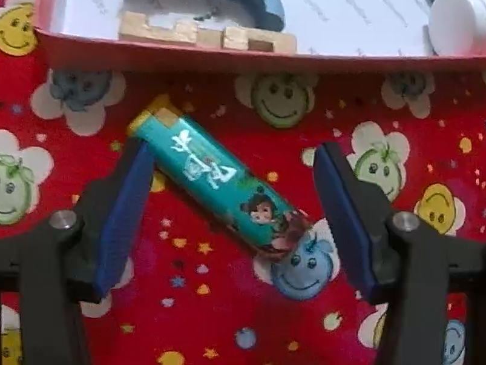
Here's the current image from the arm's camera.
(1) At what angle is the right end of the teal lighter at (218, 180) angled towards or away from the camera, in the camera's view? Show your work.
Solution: Ends: right (295, 247); left (143, 110)
Axis, left to right (right, down, forward): (0.74, 0.67, 0.07)
Result: away by 1°
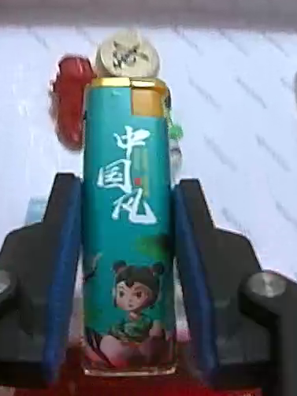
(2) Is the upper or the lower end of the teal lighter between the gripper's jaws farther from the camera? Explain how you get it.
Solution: Ends: upper (118, 77); lower (132, 375)
Axis, lower to upper (right, down, forward): (-0.06, -0.96, 0.26)
Result: upper
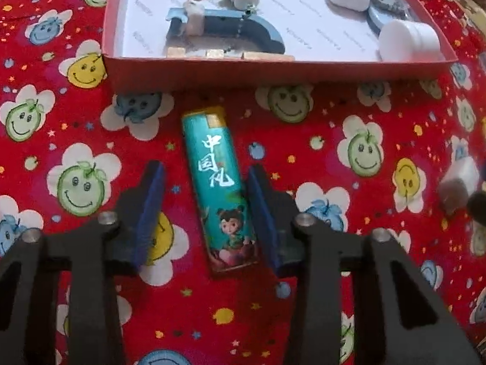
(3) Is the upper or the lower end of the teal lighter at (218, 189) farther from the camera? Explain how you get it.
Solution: Ends: upper (201, 109); lower (235, 268)
Axis, lower to upper (right, down, forward): (-0.24, -0.95, 0.19)
Result: upper
